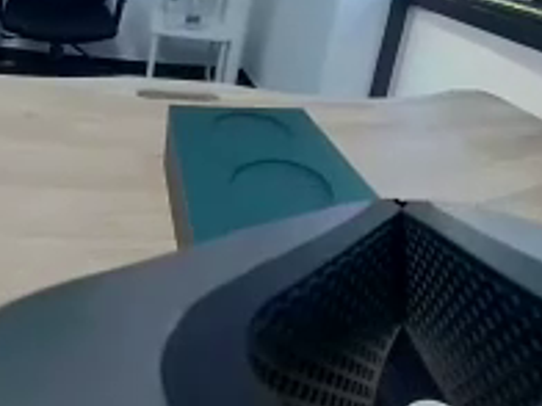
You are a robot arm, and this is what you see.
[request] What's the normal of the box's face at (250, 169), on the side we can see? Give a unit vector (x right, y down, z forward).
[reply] [0.12, -0.81, -0.57]
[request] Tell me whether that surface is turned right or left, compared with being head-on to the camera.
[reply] right
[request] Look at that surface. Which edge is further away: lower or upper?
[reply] the upper edge
